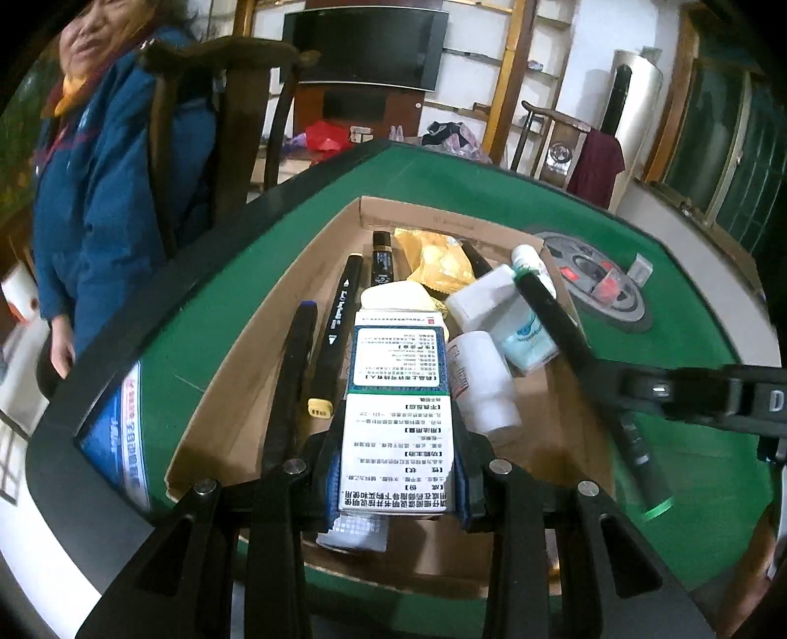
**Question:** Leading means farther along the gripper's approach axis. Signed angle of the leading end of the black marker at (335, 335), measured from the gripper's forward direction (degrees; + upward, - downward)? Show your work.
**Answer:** Ends: upper (356, 254); lower (317, 417)
Axis, lower to upper (right, down, forward): x=0.05, y=-0.71, z=0.71
Fingers: x=-0.01, y=-0.22, z=0.98
Result: 32

